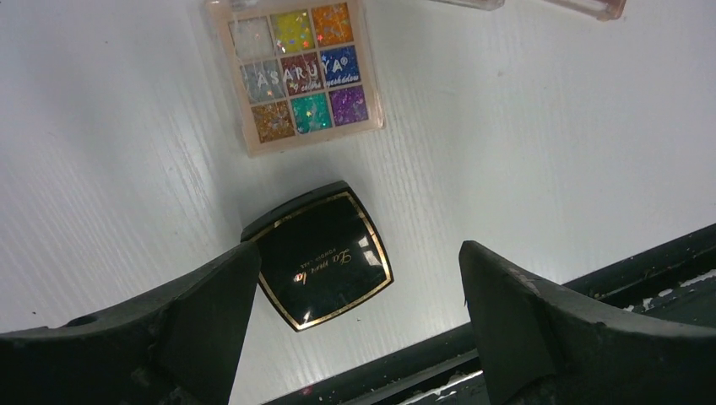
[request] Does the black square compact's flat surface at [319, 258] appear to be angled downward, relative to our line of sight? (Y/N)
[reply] Y
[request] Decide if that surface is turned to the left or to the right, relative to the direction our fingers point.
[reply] to the right
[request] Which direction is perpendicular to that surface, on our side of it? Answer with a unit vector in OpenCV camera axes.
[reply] [0.20, 0.23, -0.95]
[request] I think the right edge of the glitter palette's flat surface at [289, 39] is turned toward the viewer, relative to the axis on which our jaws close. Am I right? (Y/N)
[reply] N
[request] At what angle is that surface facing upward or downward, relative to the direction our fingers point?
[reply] upward by 36°
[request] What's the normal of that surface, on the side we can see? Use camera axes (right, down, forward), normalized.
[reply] [0.19, 0.23, -0.95]
